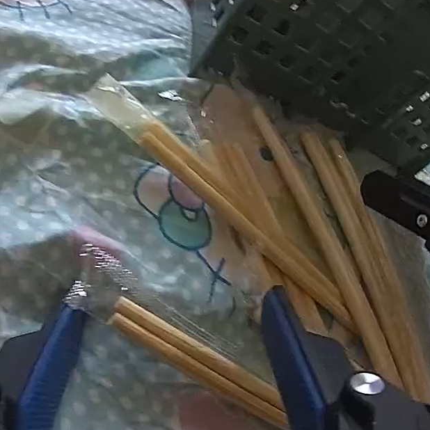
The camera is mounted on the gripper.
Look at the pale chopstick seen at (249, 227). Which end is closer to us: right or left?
the left end
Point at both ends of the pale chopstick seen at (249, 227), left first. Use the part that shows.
(140, 136) and (356, 319)
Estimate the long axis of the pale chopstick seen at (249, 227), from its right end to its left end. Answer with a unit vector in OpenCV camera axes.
[-0.74, -0.61, -0.30]
